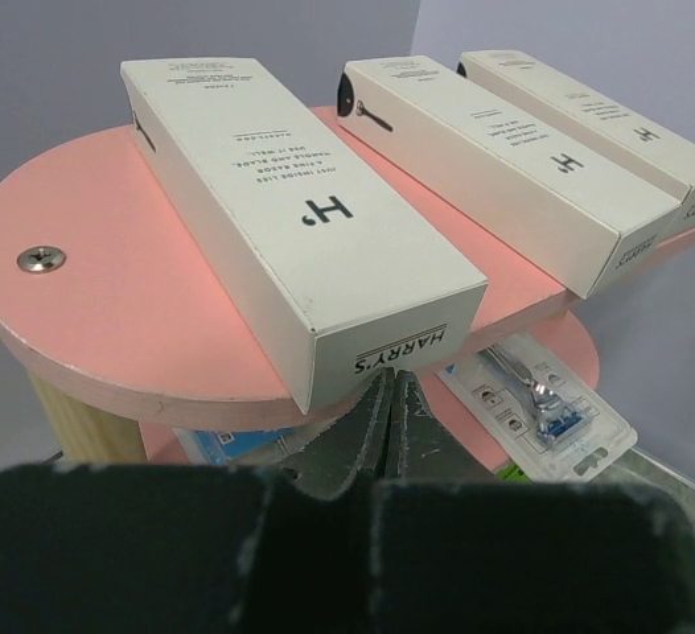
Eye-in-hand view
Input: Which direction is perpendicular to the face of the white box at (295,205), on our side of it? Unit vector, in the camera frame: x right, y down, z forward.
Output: x=0.09, y=-0.71, z=-0.70
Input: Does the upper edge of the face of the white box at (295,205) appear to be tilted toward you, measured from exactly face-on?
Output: nope
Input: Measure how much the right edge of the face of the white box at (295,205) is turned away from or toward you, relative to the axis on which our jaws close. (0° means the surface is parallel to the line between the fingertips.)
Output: away by 11°
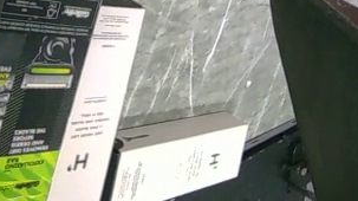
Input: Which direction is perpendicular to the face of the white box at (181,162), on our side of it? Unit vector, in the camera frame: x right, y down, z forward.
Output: x=0.66, y=0.39, z=-0.64
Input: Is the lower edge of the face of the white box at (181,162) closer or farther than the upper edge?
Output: farther
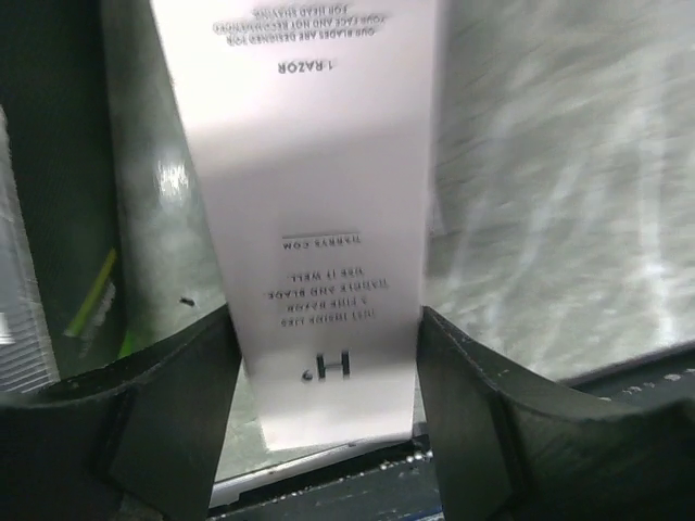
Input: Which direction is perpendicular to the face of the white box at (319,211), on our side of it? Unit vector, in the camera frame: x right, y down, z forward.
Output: x=0.10, y=0.55, z=-0.83
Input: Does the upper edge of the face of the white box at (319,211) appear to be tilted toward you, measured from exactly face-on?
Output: yep
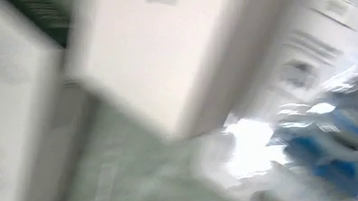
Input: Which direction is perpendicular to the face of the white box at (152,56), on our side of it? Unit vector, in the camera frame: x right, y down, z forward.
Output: x=-0.53, y=0.10, z=-0.84
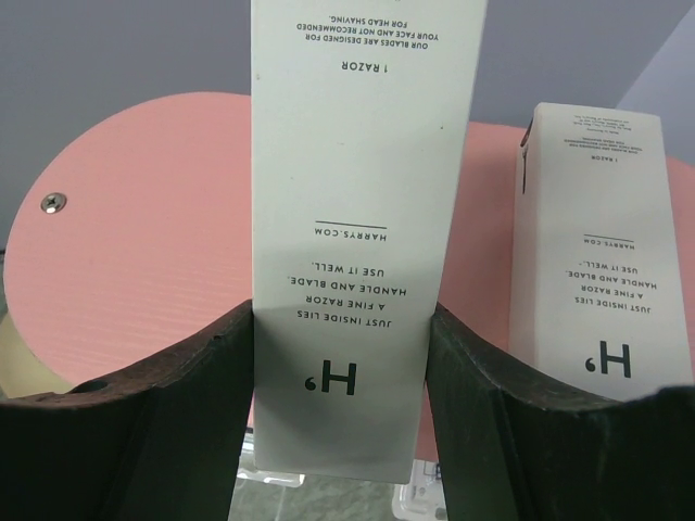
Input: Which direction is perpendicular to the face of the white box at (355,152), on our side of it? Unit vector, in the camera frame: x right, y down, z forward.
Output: x=-0.09, y=0.35, z=-0.93
